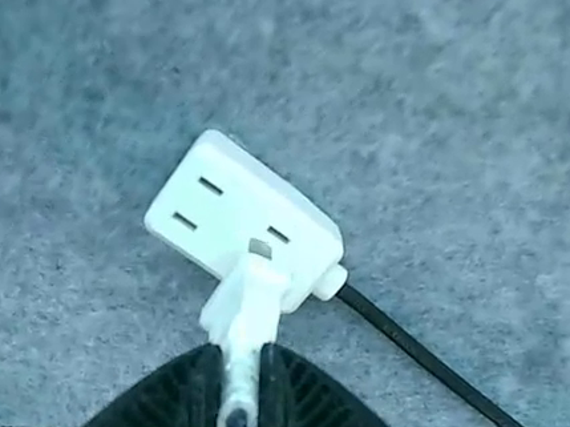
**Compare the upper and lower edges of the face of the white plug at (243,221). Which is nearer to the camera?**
Upper.

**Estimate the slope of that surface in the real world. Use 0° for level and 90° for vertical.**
1 degree.

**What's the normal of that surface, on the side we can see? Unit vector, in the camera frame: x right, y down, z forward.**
(-0.05, 0.32, -0.95)

